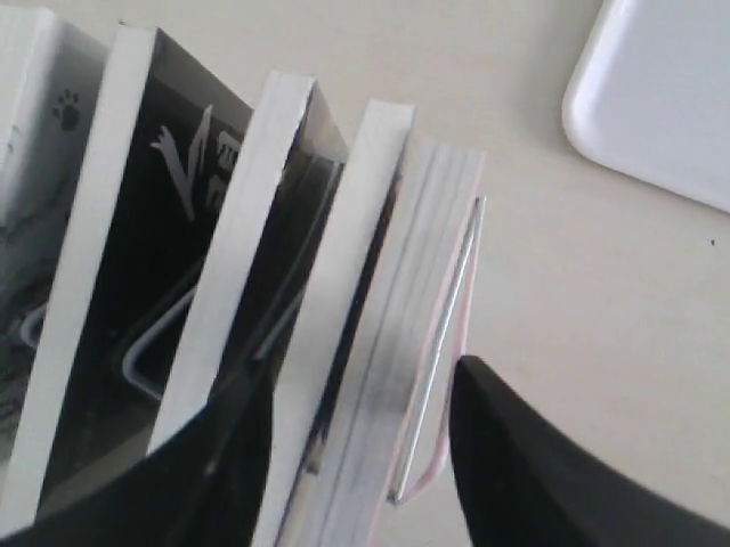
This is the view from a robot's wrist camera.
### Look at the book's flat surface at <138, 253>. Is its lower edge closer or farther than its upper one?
Farther

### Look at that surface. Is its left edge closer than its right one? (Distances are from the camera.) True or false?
True

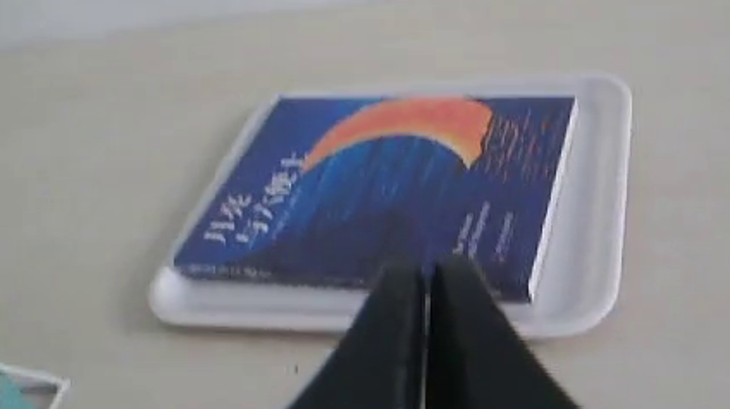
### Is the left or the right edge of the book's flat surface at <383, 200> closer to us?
The right edge

